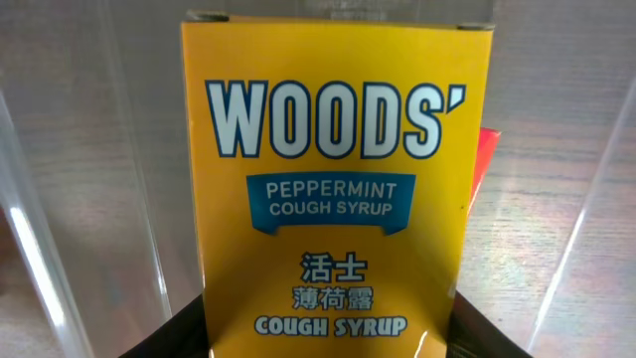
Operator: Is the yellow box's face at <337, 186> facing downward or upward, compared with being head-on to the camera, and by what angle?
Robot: Down by 15 deg.
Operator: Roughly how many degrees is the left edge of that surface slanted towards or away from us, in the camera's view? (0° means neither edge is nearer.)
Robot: Towards by 5 deg.
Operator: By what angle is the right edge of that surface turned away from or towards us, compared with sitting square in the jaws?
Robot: Away by 1 deg.
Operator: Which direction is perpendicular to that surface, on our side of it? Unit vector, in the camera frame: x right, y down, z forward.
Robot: (0.03, 0.23, -0.97)
